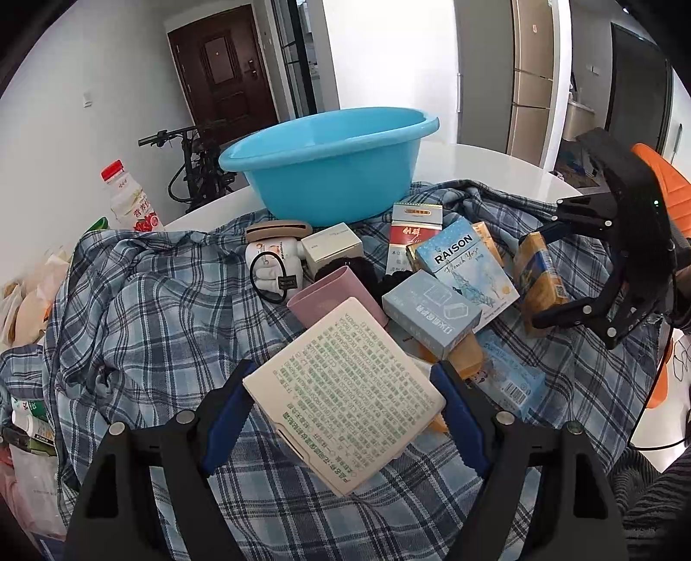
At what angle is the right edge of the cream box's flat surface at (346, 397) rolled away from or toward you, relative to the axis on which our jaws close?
Away from me by 6°
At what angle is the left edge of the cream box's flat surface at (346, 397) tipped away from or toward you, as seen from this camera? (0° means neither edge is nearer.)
Toward me by 7°
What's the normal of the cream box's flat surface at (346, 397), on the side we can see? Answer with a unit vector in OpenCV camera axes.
x=0.12, y=-0.37, z=-0.92
